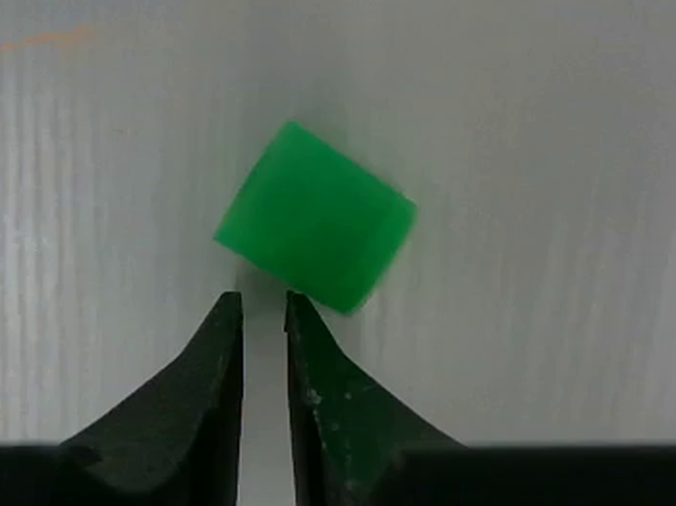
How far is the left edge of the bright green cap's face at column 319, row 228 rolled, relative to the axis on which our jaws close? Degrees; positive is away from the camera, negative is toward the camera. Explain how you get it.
Normal (right, down, forward): (0.08, 0.21, -0.97)
Line between the fingertips: (1.00, -0.01, 0.09)
Result: 1
